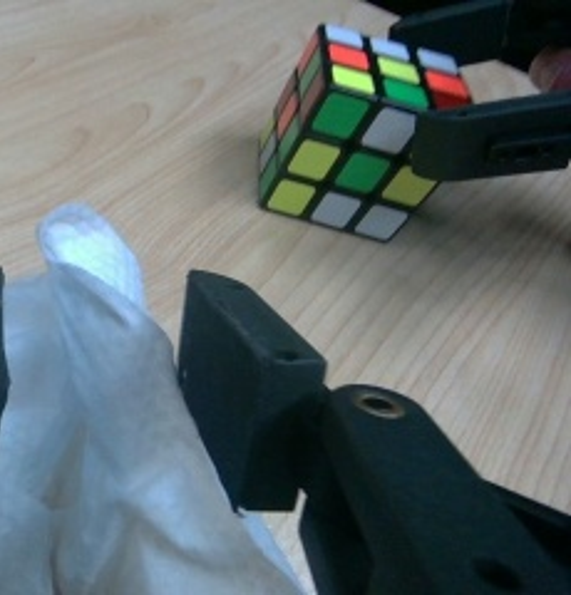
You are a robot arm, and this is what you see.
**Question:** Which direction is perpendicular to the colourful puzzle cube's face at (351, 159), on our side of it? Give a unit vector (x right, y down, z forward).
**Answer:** [0.02, 0.73, -0.68]

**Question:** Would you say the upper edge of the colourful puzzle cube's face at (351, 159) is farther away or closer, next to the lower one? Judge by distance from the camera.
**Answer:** closer

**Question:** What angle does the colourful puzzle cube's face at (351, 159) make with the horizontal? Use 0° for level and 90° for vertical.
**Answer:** 90°

